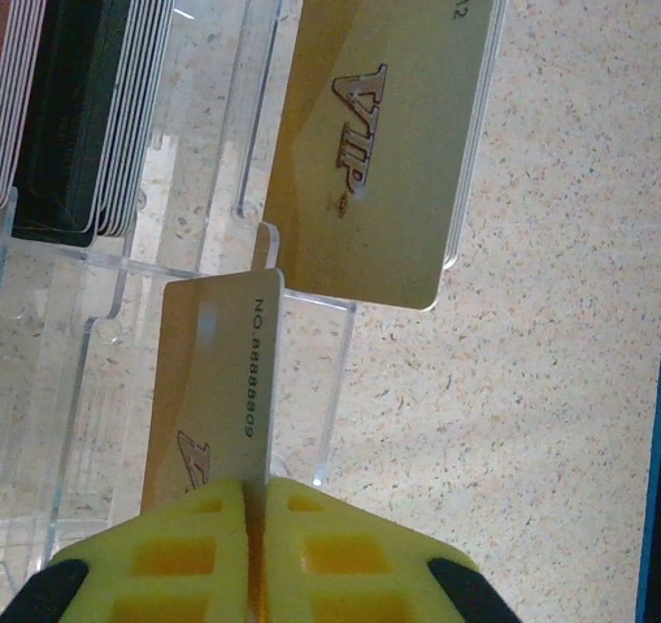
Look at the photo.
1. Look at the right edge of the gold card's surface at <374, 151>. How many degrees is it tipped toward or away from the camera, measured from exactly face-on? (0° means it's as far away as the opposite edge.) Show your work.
Normal (right, down, forward): [-0.63, -0.10, -0.77]
Result: 38 deg toward the camera
